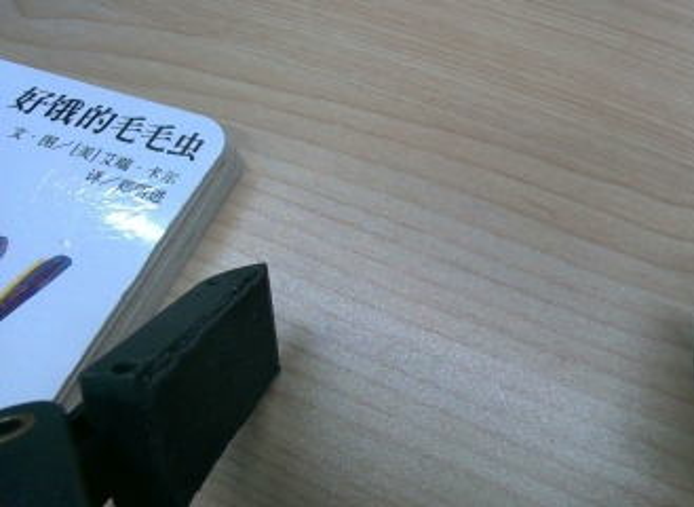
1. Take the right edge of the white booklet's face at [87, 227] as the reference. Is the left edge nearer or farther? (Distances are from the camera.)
Farther
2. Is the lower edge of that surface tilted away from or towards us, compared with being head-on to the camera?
Towards
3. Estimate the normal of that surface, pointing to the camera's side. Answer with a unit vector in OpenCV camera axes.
(-0.16, -0.45, -0.88)
